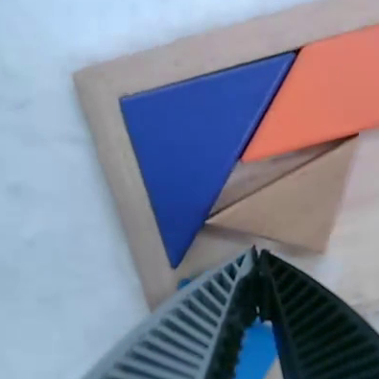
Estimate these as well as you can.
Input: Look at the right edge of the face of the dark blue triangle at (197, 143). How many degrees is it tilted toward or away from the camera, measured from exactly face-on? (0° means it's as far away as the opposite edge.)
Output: Toward by 9°
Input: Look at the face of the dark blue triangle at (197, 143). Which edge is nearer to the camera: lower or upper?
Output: Upper
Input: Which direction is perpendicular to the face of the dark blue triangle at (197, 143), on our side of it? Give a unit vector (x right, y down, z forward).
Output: [-0.17, 0.25, -0.95]
